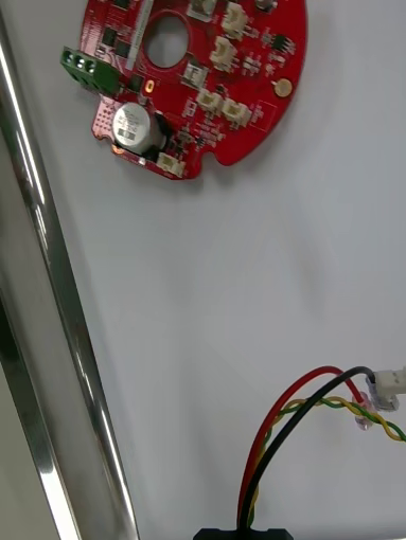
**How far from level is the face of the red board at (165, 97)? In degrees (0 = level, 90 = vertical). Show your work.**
Normal (right, down, forward): (-0.34, 0.02, -0.94)
Up: (-0.22, 0.09, -0.97)
Result: 8 deg

